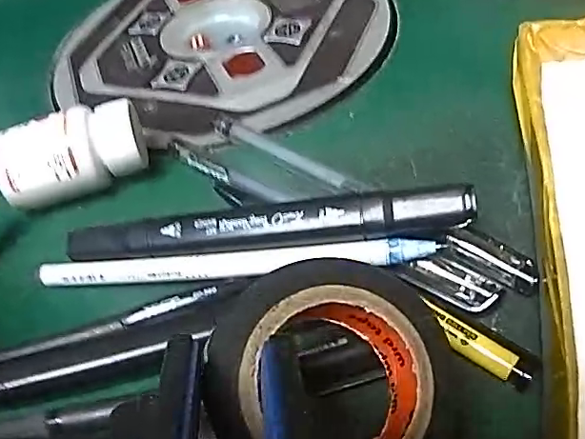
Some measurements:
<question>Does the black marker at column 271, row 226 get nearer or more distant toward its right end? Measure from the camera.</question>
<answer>nearer</answer>
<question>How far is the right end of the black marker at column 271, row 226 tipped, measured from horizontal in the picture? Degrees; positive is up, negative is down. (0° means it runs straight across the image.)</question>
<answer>6</answer>
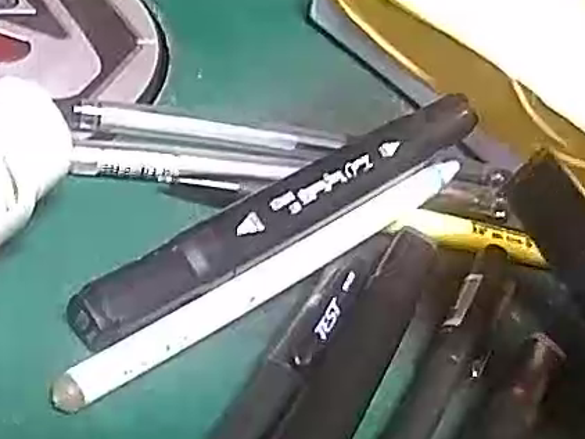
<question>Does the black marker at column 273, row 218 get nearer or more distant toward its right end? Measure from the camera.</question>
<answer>more distant</answer>
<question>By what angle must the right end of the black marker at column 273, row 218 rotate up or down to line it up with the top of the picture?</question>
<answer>turn it down by 30°</answer>
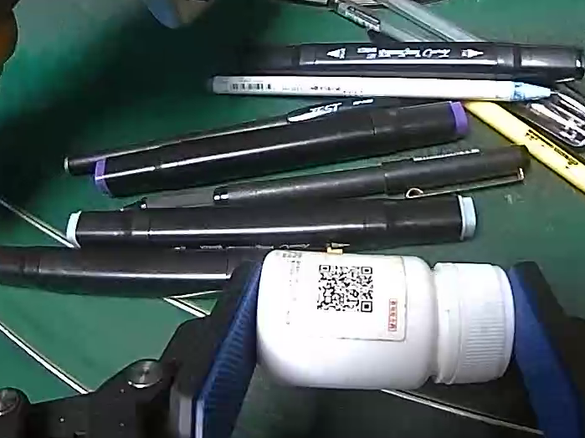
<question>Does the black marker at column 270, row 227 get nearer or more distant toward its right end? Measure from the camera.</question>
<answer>nearer</answer>
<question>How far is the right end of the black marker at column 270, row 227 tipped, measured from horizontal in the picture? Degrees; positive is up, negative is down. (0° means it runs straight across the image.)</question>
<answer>1</answer>
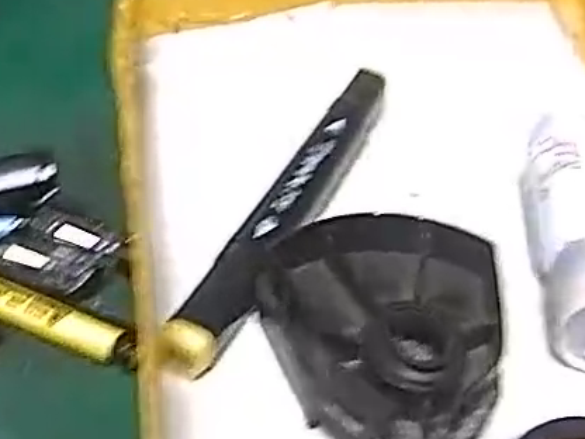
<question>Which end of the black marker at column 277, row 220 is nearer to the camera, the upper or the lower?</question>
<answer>lower</answer>
